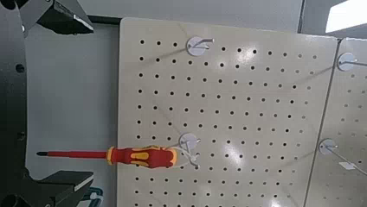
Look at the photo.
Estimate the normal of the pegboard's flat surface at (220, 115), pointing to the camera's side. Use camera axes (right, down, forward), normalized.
[0.05, 0.16, -0.99]

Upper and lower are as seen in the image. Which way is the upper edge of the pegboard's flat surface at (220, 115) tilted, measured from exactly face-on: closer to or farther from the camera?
Closer

